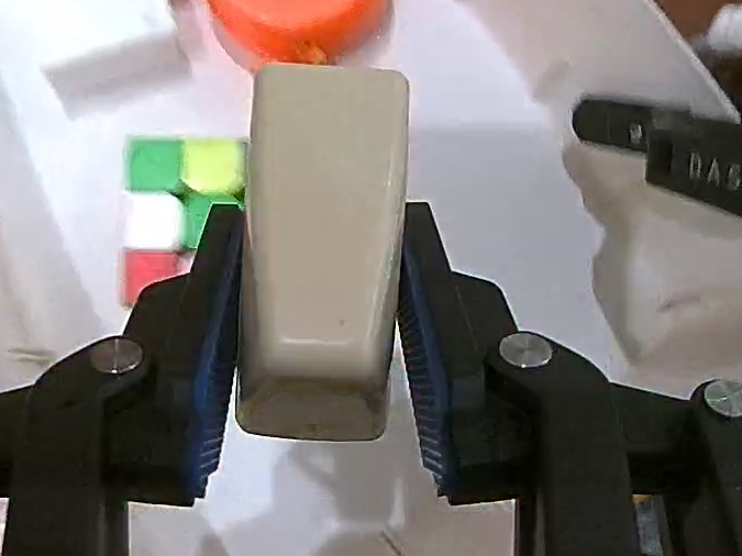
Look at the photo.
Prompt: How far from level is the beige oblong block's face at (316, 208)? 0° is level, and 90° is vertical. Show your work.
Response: Normal (right, down, forward): x=0.03, y=-0.22, z=-0.98
Up: x=0.15, y=-0.16, z=-0.98
Result: 7°

